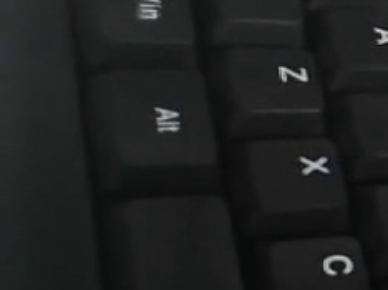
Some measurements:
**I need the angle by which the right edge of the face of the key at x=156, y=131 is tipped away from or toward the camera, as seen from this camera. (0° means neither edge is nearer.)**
2 degrees toward the camera

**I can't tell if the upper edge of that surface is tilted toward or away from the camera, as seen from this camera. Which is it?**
Away from the camera

